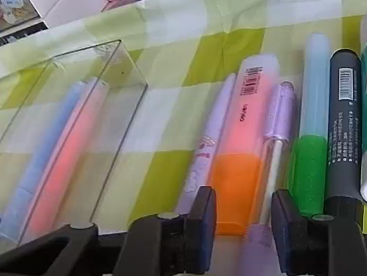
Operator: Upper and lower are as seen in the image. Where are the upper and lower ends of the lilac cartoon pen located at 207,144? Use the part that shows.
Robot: 232,73 and 183,214
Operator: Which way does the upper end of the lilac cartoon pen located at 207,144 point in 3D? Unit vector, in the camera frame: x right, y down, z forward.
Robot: [0.31, -0.75, 0.58]
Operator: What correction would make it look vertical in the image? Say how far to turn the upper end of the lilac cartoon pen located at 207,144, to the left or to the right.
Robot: Turn it left by 19 degrees.
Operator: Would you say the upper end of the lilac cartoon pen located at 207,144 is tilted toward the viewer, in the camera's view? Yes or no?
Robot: No.
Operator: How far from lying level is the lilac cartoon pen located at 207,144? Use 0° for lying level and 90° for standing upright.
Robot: 3 degrees.
